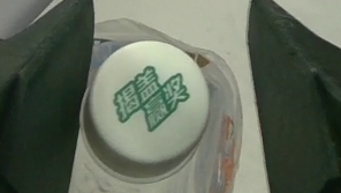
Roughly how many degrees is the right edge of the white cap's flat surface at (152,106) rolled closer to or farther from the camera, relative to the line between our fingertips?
8° farther from the camera
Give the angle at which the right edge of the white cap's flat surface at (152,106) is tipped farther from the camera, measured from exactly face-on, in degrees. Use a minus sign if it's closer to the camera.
5
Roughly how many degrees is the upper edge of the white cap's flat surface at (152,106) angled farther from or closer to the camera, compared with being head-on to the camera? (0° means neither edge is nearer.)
3° farther from the camera
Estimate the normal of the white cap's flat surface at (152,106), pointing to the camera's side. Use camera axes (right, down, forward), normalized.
(0.13, -0.07, -0.99)
